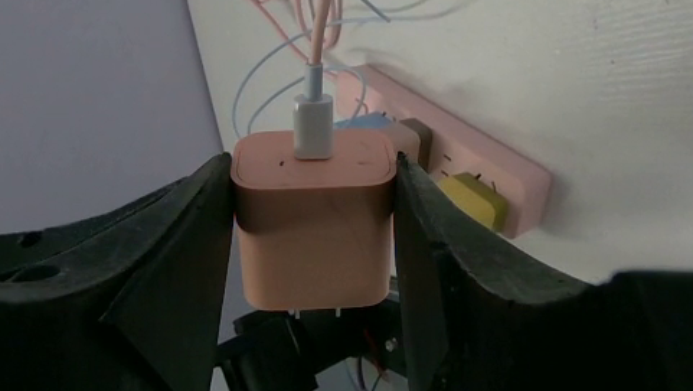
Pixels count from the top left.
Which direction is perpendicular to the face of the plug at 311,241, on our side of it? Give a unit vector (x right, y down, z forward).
x=0.04, y=0.60, z=-0.80
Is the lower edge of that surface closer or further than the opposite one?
Further
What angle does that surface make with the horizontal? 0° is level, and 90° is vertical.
58 deg
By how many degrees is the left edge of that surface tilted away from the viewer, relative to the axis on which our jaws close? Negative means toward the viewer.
-2
